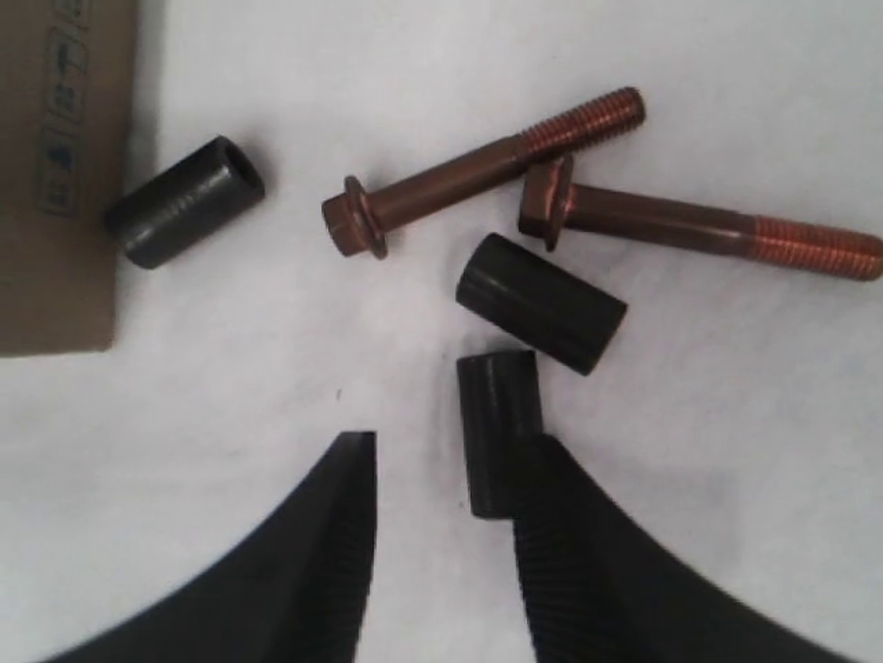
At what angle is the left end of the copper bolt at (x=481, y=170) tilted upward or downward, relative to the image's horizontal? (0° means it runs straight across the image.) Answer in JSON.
{"direction": "down", "degrees": 23}

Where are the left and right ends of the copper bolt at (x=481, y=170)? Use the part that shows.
(x=330, y=235) and (x=642, y=101)

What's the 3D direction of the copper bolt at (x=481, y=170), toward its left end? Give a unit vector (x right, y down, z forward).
[-0.92, 0.38, 0.09]

